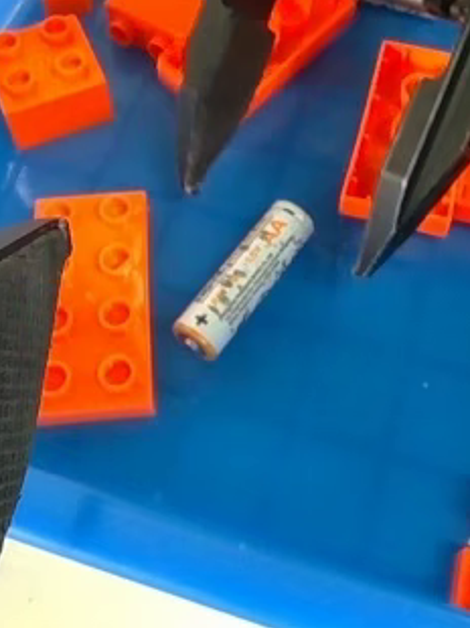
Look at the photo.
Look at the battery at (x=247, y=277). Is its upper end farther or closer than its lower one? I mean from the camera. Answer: Farther.
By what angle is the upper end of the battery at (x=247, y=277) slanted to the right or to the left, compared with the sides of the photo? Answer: 39 degrees right.
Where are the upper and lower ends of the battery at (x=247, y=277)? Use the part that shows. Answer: (x=302, y=208) and (x=190, y=347)
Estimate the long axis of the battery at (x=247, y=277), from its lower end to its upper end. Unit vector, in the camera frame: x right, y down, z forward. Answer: x=0.59, y=-0.74, z=0.32
